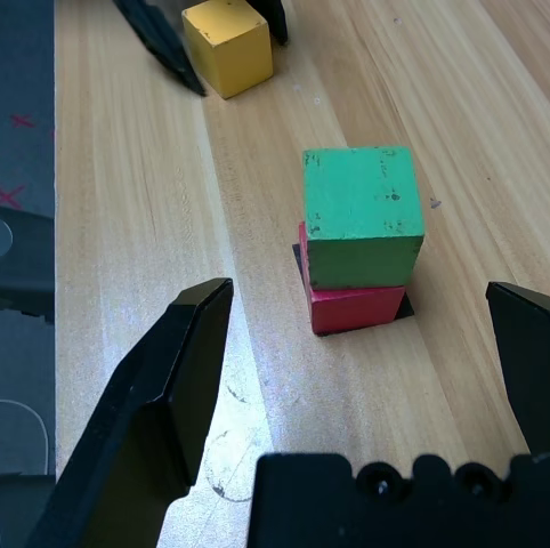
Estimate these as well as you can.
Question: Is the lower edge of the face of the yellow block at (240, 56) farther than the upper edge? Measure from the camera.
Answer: Yes

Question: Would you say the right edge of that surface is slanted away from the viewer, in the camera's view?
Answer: Yes

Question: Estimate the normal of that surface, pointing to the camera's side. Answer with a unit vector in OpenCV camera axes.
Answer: [0.54, 0.71, -0.45]

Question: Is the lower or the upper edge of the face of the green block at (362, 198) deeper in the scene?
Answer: The upper edge

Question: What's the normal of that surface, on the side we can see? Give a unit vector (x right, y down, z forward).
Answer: [-0.10, -0.45, -0.89]

